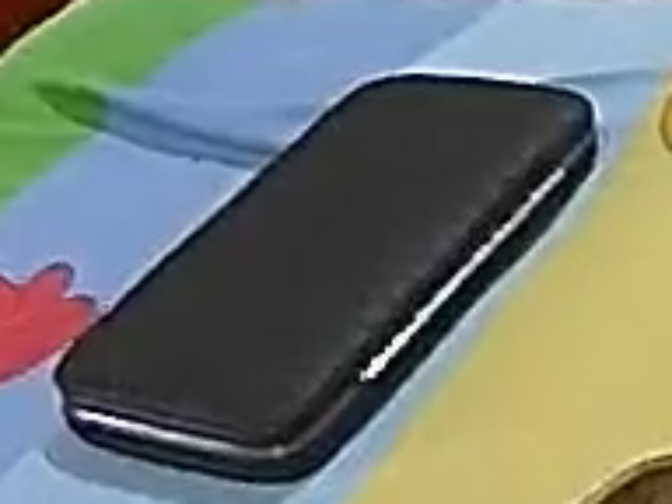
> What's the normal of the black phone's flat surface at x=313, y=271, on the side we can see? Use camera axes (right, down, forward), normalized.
[-0.25, -0.84, -0.48]
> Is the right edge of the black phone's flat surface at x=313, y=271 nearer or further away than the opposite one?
Nearer.
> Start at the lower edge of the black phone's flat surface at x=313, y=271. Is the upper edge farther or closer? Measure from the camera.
Farther.
